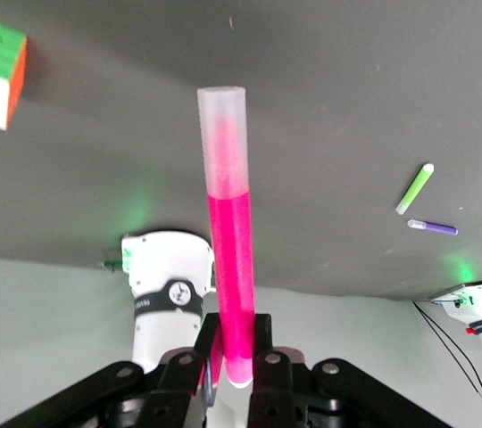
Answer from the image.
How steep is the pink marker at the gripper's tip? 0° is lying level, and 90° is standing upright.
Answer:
37 degrees
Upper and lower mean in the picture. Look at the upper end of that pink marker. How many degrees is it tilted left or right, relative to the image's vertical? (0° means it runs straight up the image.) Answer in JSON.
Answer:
{"direction": "left", "degrees": 4}
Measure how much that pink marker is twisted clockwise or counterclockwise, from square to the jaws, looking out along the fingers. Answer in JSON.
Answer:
{"direction": "counterclockwise", "degrees": 1}
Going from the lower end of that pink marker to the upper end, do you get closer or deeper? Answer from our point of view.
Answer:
closer
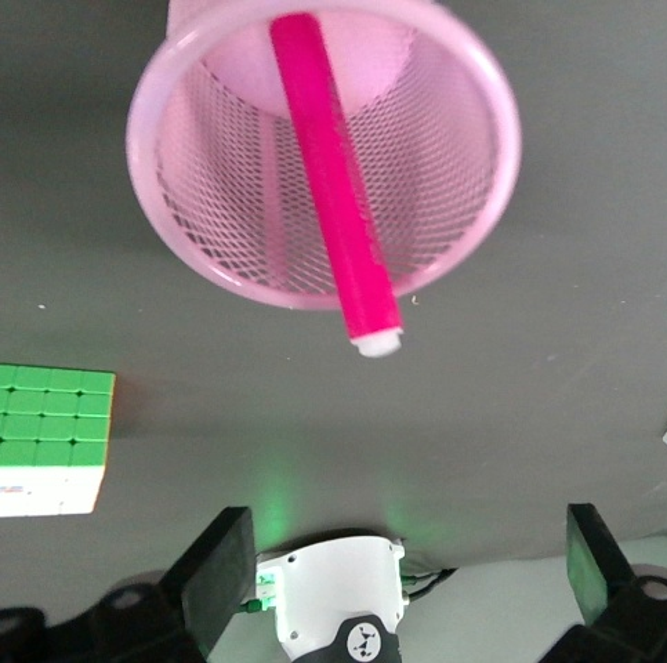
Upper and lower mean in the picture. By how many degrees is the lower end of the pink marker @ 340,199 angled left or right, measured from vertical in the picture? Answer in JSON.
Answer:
{"direction": "right", "degrees": 16}
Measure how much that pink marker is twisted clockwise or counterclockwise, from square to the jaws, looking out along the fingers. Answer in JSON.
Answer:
{"direction": "counterclockwise", "degrees": 15}
